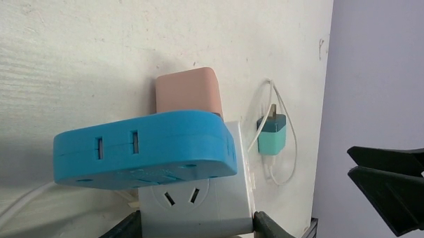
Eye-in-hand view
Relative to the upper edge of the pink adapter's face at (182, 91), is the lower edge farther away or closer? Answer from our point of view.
Closer.
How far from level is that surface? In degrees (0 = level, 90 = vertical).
68°.
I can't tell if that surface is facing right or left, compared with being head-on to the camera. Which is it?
Left.
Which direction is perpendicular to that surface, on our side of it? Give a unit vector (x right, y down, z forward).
[-0.14, -0.25, -0.96]
